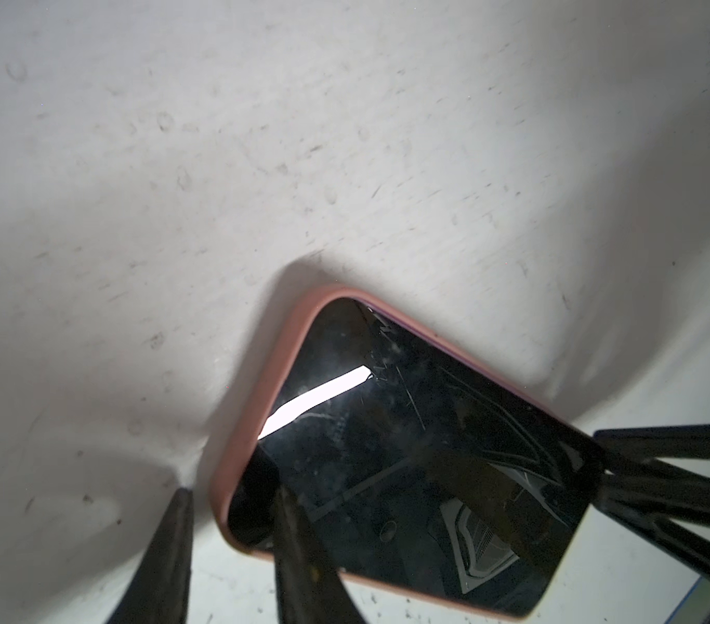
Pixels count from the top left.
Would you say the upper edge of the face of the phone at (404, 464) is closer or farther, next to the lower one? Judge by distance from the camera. closer
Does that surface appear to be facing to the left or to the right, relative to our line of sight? right
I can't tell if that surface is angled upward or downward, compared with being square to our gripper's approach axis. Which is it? up
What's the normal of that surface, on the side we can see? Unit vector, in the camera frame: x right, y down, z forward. (0.57, 0.18, -0.80)
